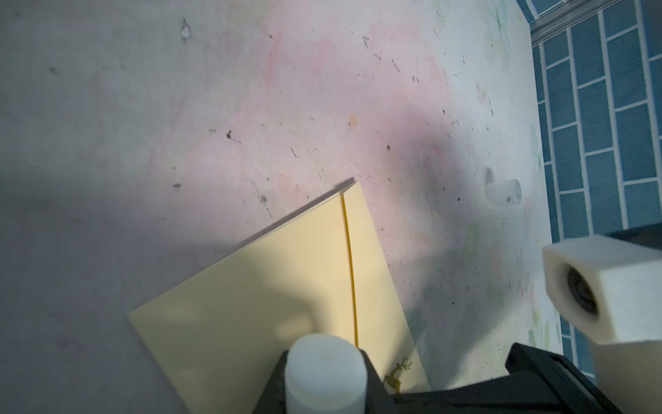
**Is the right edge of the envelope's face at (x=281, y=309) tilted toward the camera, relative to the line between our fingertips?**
No

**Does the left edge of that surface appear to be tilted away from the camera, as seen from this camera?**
No

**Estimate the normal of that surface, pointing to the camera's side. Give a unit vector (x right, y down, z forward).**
(0.62, -0.14, -0.77)

